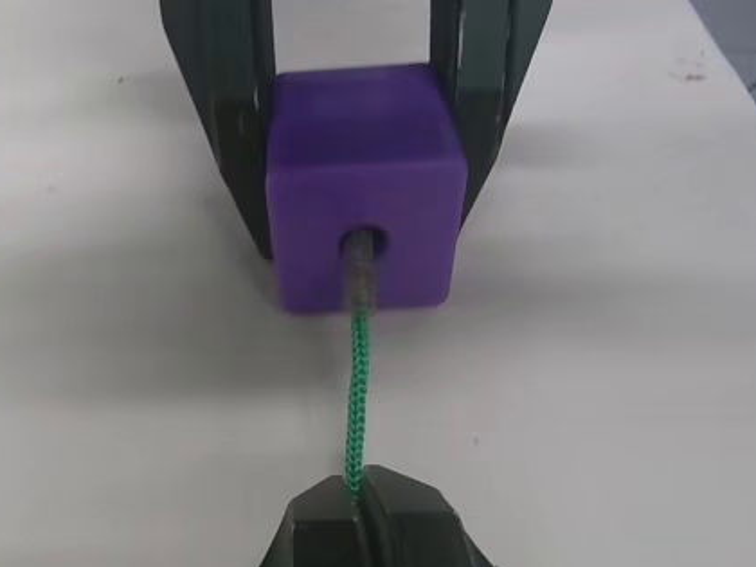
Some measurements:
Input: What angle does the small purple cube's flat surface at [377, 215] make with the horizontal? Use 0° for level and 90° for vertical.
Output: 85°
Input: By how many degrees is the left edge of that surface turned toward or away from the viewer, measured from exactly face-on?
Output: 7° toward the viewer
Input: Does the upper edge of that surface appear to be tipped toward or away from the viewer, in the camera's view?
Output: toward the viewer
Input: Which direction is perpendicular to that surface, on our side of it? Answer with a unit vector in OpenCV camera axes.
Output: [0.10, 0.66, -0.74]
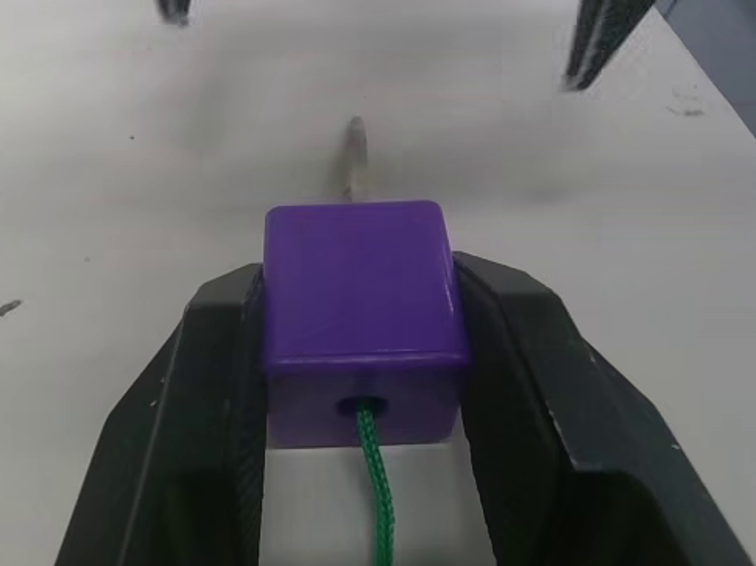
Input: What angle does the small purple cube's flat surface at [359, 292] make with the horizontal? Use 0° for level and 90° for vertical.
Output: 4°
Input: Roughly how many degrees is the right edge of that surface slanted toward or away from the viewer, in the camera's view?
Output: 1° away from the viewer
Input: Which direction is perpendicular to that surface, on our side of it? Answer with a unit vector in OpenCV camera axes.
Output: [0.04, -0.58, -0.82]
